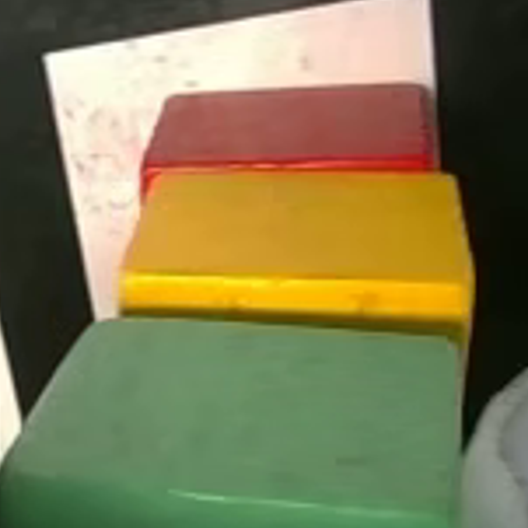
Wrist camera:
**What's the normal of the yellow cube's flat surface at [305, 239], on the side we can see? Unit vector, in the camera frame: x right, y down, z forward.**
(0.00, -0.93, -0.37)

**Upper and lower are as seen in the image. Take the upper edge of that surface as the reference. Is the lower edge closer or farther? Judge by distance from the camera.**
closer

